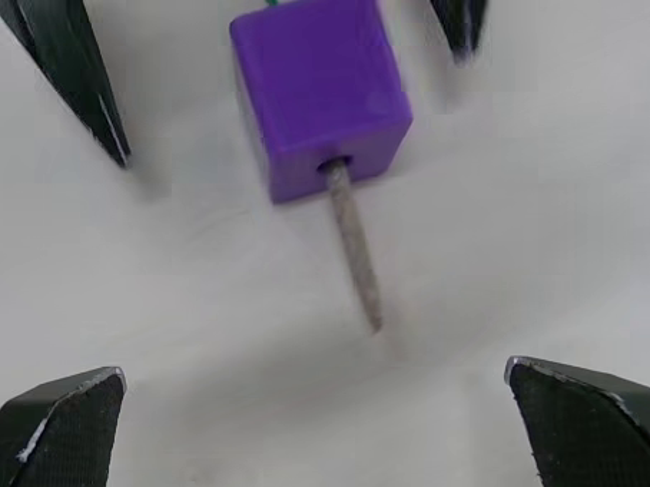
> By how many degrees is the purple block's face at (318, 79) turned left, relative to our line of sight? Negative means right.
-2
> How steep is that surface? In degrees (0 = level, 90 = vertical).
2°
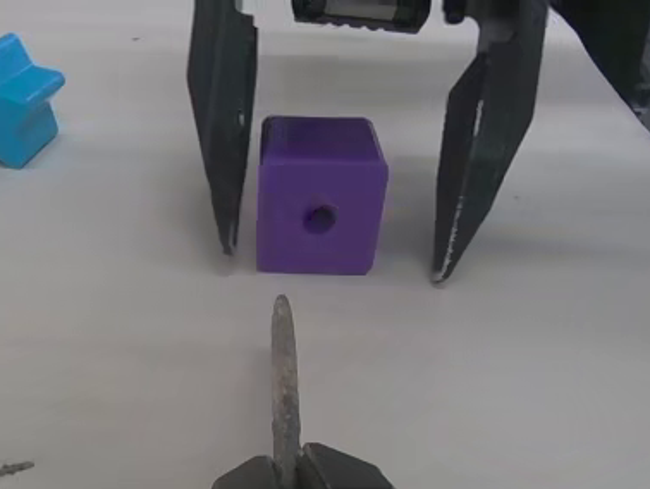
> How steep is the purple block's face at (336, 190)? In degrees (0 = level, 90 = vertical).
88°
